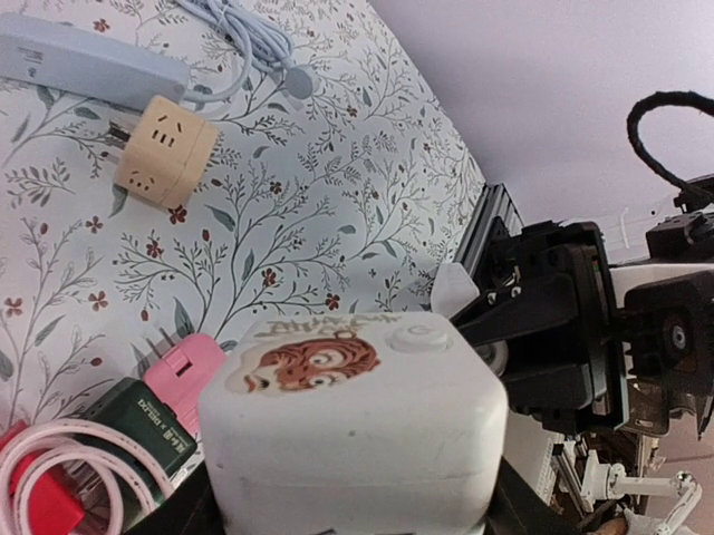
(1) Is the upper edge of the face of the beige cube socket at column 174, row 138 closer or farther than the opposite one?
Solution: farther
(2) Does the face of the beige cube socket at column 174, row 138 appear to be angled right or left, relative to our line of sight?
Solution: right
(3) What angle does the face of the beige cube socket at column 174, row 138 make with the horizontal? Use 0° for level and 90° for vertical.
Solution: 1°
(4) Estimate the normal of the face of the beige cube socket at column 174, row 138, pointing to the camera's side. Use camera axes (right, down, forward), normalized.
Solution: [0.68, -0.21, -0.70]
